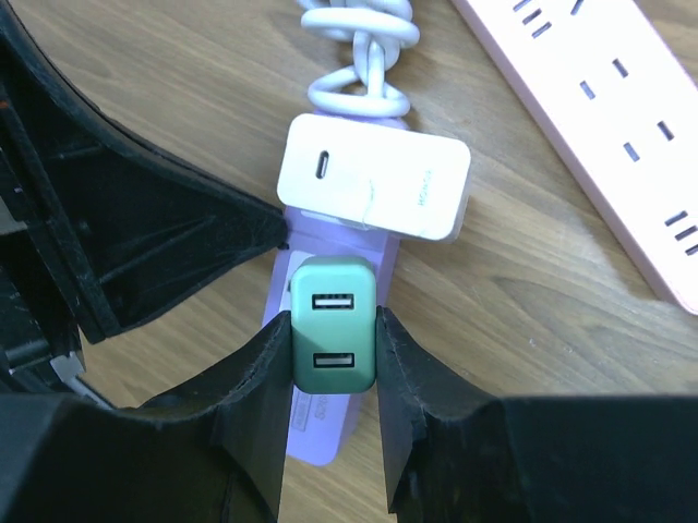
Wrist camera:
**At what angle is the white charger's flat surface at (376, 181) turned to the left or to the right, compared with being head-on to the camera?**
to the left by 13 degrees

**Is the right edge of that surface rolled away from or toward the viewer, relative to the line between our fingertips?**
toward the viewer

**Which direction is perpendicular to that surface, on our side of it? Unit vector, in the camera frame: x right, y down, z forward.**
x=-0.29, y=0.04, z=-0.96

